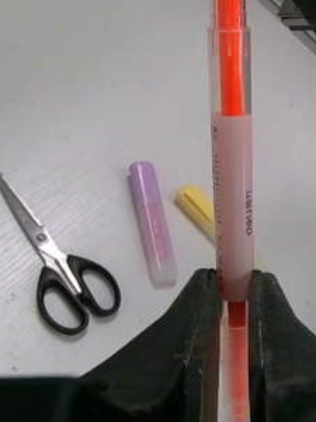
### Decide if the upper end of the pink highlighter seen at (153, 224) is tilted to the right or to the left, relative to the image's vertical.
Left.

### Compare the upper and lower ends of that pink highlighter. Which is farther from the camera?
Upper.

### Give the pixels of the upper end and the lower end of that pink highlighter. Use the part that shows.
(141, 161) and (165, 286)

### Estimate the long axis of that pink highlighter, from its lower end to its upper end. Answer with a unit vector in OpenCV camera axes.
[-0.18, -0.93, 0.33]

